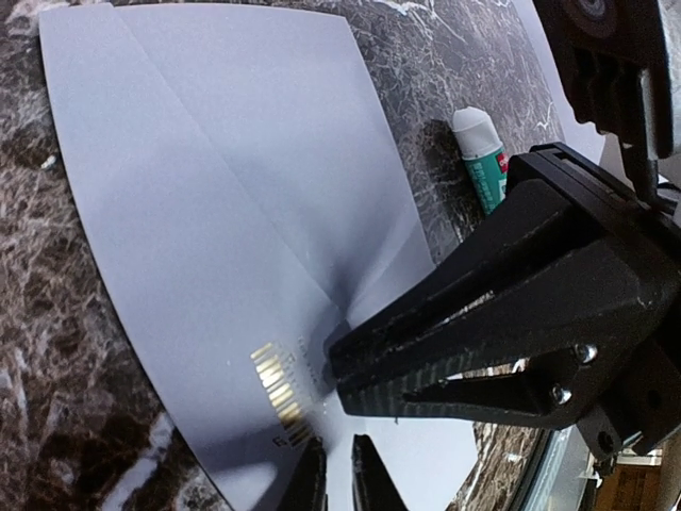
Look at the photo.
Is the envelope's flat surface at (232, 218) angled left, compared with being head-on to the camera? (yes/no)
no
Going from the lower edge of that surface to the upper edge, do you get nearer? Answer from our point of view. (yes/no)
no
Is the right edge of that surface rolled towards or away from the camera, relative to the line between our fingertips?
away from the camera
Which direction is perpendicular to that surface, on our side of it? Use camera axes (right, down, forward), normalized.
x=0.69, y=-0.11, z=-0.72
